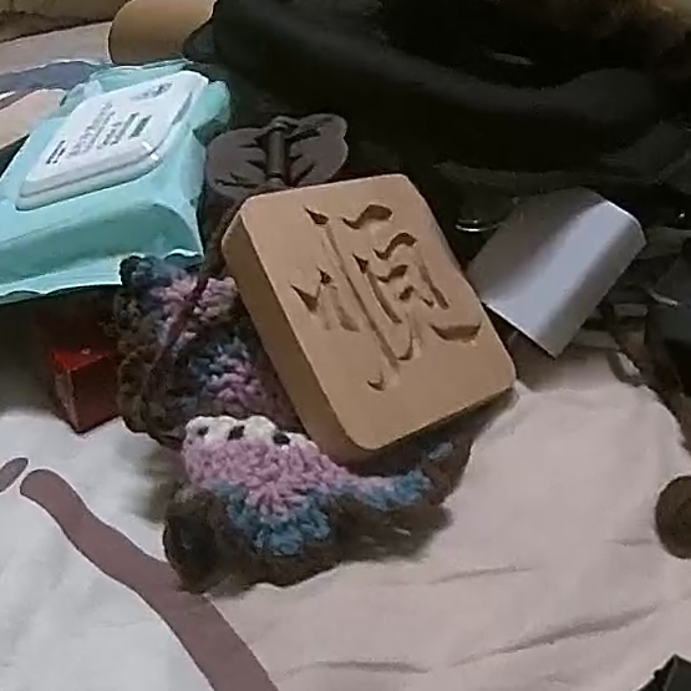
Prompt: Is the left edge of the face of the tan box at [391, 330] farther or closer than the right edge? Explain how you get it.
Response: Normal (right, down, forward): [0.44, -0.47, -0.77]
Result: closer

